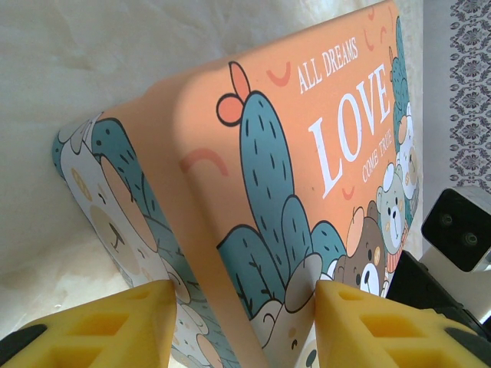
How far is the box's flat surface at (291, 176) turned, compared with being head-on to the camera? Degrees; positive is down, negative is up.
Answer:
0
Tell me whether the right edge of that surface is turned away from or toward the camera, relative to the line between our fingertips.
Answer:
Away from the camera.
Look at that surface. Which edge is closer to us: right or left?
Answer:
The left edge.
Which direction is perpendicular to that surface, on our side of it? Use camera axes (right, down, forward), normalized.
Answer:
(0.76, 0.01, -0.66)
